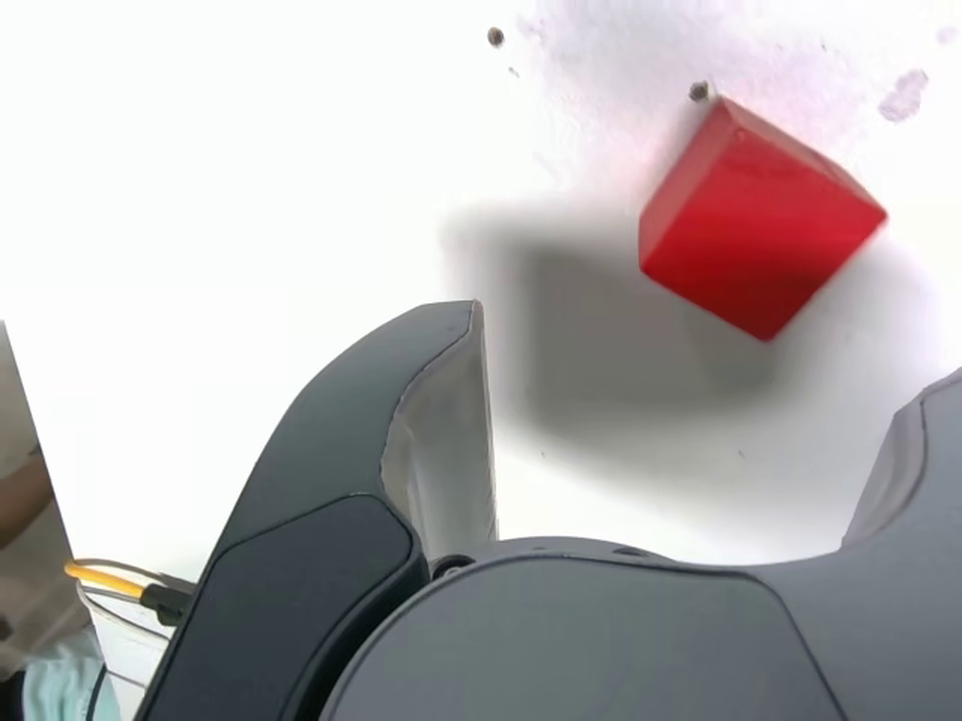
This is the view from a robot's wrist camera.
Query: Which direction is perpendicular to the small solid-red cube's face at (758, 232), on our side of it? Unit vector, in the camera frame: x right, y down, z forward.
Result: (-0.23, 0.54, -0.81)
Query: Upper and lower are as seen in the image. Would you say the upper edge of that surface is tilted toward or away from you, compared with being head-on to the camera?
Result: Toward.
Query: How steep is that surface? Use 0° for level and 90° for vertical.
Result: 1°.
